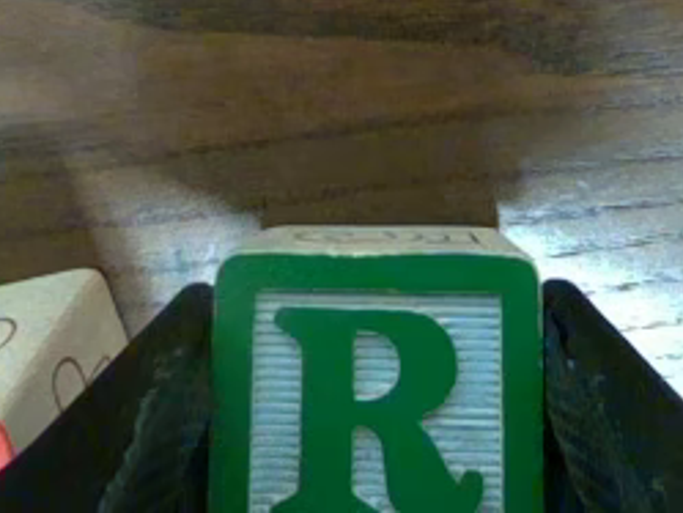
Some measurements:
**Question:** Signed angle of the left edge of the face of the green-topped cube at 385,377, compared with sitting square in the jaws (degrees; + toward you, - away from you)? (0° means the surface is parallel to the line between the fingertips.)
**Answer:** -2

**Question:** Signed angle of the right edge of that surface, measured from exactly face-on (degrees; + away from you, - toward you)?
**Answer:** -1

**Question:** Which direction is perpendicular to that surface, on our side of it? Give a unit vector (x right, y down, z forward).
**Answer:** (-0.06, 0.03, -1.00)

